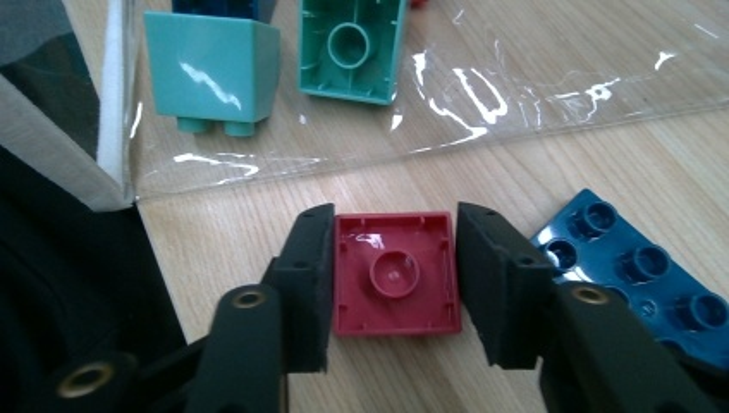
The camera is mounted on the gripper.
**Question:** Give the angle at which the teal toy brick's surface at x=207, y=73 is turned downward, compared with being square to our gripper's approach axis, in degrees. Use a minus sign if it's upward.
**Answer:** 4

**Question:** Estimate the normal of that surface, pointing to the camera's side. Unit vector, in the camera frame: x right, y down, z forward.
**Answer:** x=-0.04, y=0.38, z=-0.92

